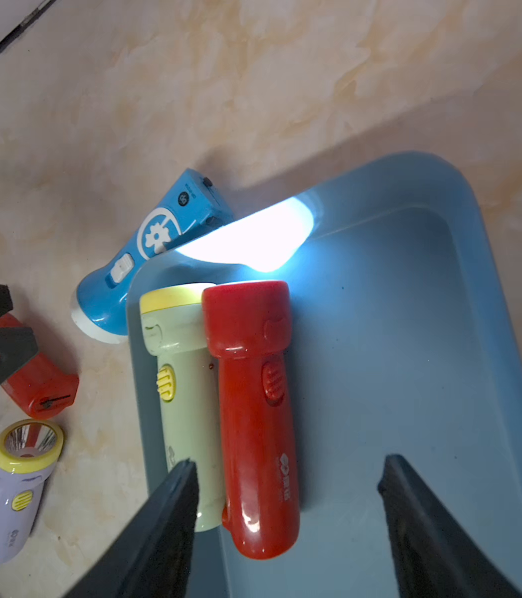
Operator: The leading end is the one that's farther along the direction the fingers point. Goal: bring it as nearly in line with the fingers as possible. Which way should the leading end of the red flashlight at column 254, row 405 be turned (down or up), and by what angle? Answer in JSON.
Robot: {"turn": "down", "degrees": 63}
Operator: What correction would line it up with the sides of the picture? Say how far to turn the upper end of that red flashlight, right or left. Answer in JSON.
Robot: {"turn": "right", "degrees": 5}
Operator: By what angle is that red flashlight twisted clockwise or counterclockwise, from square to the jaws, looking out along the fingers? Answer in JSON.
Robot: {"direction": "counterclockwise", "degrees": 7}
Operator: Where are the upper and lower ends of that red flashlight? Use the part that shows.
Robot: column 244, row 282 and column 267, row 558
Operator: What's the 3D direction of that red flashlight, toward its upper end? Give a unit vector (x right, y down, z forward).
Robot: x=-0.09, y=-1.00, z=-0.01
